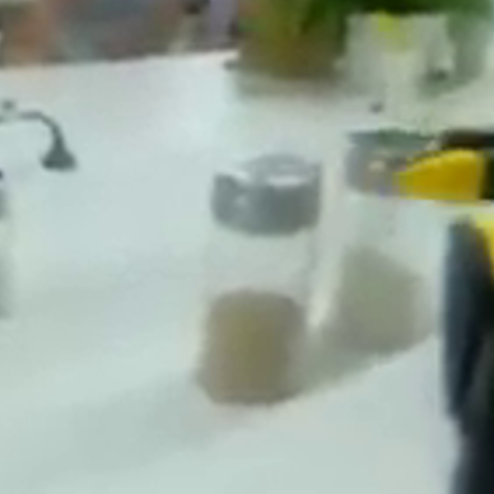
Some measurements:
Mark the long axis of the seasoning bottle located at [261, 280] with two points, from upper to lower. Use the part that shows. [272, 155] and [244, 405]
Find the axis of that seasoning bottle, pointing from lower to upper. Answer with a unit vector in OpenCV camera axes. x=0.06, y=-0.92, z=-0.40
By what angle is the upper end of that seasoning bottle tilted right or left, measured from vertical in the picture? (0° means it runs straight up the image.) Right by 6°.
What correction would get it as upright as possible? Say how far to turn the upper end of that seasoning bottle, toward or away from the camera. Turn it away from the camera by 1°.
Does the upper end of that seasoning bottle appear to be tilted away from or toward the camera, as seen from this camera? Toward.
